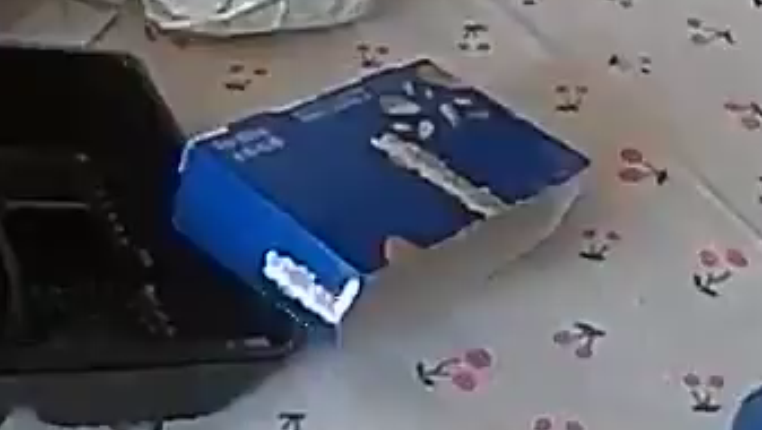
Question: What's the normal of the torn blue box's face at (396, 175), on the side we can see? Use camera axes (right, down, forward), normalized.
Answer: (0.25, -0.80, -0.55)

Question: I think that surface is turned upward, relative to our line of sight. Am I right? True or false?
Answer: True.

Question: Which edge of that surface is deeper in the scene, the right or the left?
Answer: The right edge.

